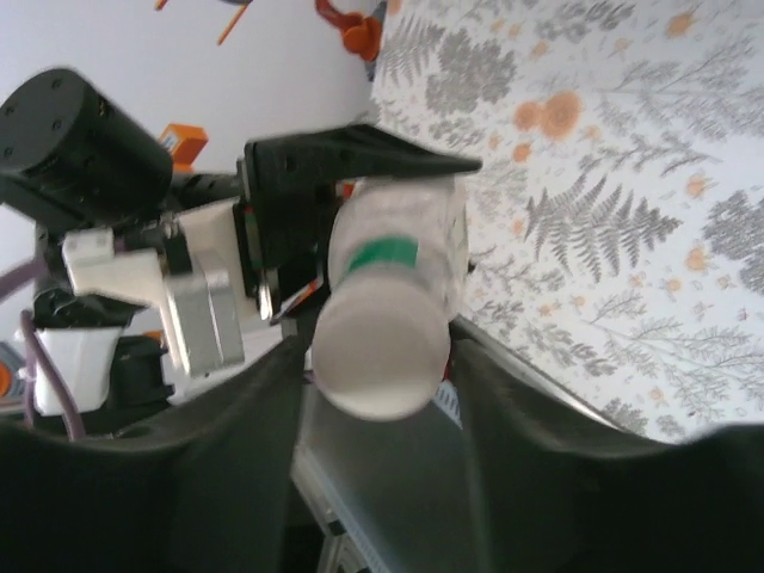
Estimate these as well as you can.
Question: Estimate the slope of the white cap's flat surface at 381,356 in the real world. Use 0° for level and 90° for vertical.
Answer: 49 deg

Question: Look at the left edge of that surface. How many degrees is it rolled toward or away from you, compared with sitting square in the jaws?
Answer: 7 deg away

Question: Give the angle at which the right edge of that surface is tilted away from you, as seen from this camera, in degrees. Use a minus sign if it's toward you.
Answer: -9

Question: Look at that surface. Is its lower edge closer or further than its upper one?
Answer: further

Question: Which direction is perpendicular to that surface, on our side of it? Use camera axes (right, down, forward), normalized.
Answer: (-0.14, 0.27, -0.95)

